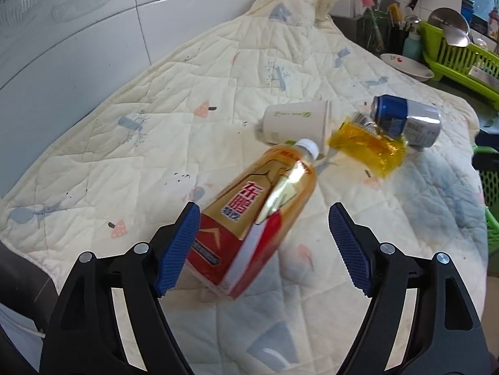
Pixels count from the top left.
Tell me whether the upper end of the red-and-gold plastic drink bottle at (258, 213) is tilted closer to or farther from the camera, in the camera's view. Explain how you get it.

Ends: upper (311, 139); lower (202, 284)
Axis, lower to upper (right, down, forward): x=0.56, y=-0.68, z=0.48
Result: Farther

